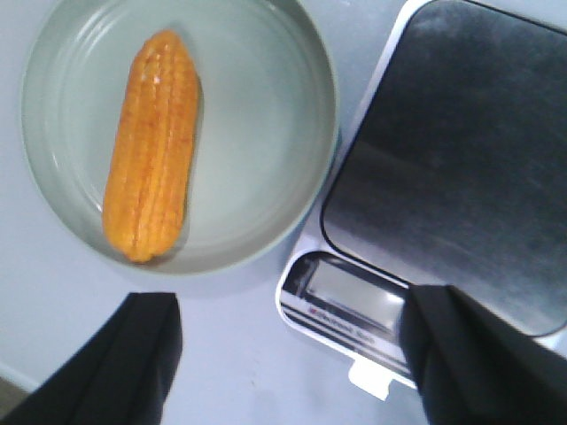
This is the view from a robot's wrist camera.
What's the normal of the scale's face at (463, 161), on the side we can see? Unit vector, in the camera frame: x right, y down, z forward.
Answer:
[-0.17, 0.11, -0.98]
